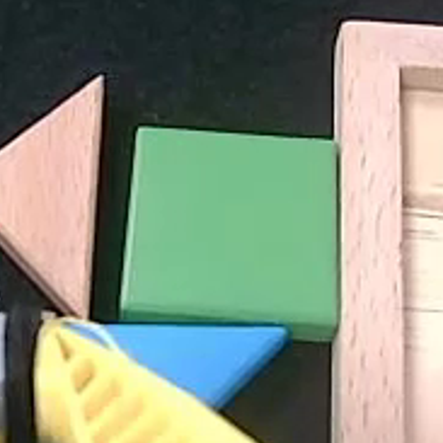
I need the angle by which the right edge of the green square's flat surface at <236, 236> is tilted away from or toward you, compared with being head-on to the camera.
away by 7°
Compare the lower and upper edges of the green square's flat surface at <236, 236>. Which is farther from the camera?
upper
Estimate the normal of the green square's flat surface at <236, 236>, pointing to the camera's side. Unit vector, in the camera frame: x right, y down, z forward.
[0.09, -0.41, -0.91]
